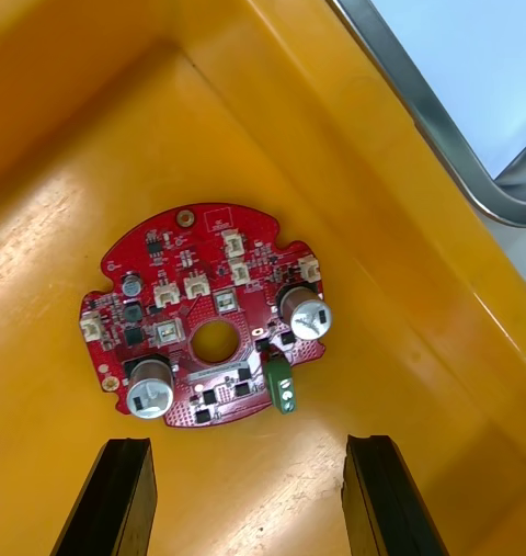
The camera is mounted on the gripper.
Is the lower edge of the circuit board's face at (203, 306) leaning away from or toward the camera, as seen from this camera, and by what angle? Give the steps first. Normal (right, down, forward): x=0.23, y=0.31, z=-0.92
Result: away by 22 degrees
